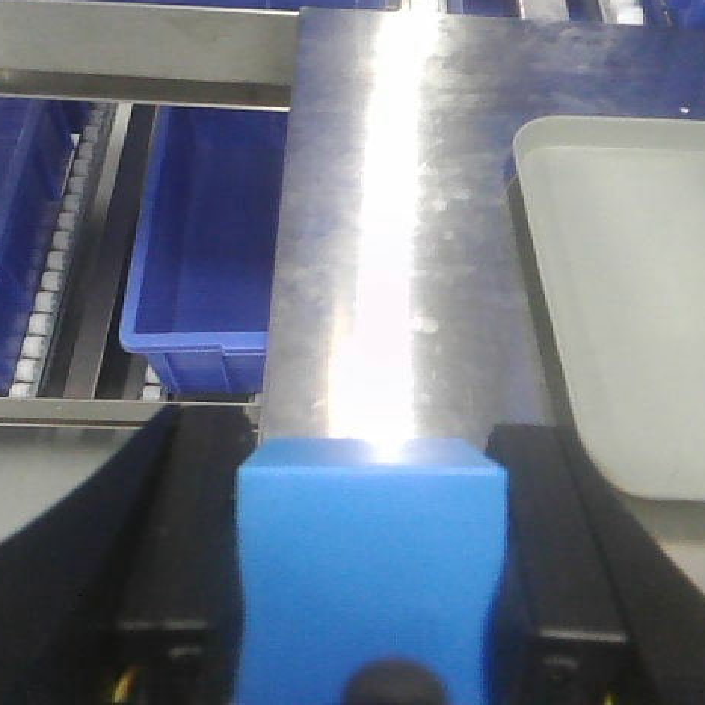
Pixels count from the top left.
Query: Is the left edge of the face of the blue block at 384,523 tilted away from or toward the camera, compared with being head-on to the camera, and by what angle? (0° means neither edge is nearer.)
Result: 6° toward the camera
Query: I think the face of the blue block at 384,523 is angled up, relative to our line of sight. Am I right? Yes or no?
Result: no
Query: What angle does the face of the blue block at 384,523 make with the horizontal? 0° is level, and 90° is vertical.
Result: 54°
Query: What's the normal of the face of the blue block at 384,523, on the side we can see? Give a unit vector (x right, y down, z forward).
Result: x=0.05, y=0.30, z=-0.95
